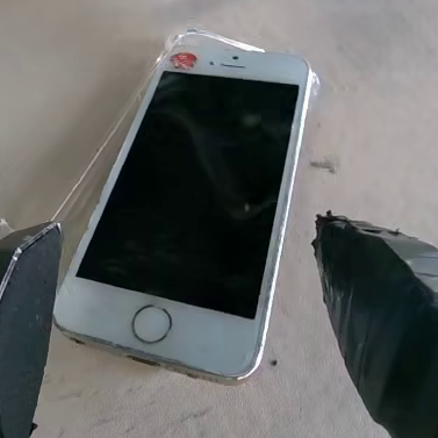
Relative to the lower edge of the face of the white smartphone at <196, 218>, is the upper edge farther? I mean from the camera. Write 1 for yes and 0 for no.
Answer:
1
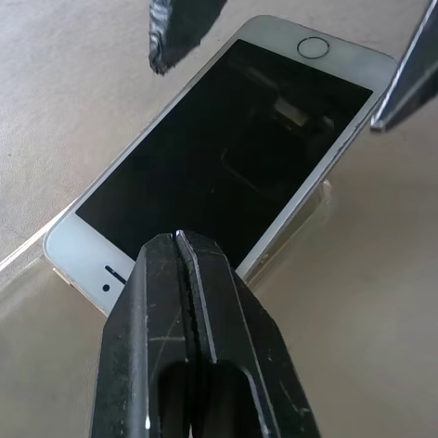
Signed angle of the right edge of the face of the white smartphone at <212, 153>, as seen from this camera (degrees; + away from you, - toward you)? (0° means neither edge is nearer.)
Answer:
-3
